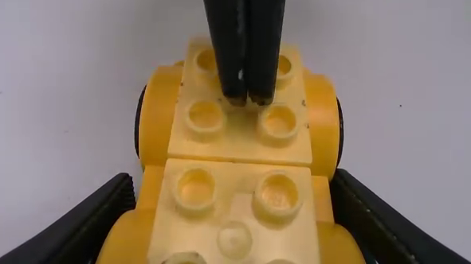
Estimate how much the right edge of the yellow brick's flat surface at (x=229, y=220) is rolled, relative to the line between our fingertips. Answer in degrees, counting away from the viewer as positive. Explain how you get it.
Normal (right, down, forward): x=0.05, y=-0.48, z=-0.88
Line between the fingertips: x=1.00, y=-0.01, z=0.02
Result: 2
